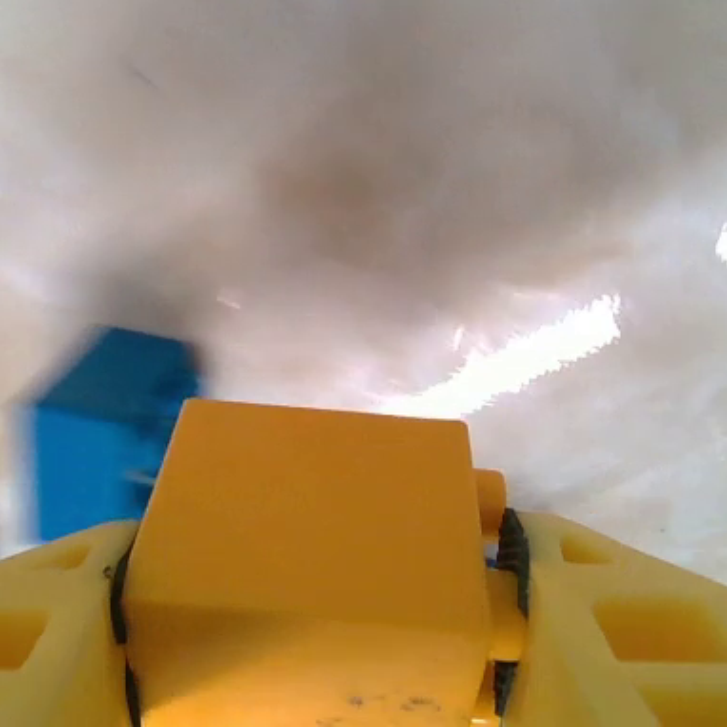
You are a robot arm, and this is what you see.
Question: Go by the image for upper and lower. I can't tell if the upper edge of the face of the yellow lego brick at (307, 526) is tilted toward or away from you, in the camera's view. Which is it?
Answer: away

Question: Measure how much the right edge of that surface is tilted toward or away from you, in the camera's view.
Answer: 1° away

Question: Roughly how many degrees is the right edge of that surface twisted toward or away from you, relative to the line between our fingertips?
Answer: 2° away

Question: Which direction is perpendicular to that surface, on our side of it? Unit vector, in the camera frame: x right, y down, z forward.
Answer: (0.06, -0.74, -0.66)

